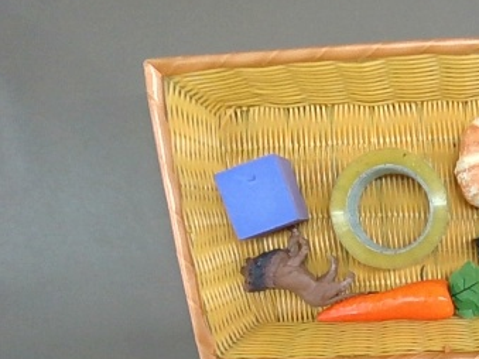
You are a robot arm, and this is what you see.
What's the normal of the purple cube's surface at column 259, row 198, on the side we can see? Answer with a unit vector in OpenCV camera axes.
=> (-0.30, -0.09, -0.95)
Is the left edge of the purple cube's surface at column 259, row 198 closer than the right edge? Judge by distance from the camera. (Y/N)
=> N
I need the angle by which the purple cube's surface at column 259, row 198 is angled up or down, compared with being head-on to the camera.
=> 4° up
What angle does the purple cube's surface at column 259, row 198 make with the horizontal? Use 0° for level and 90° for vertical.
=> 4°
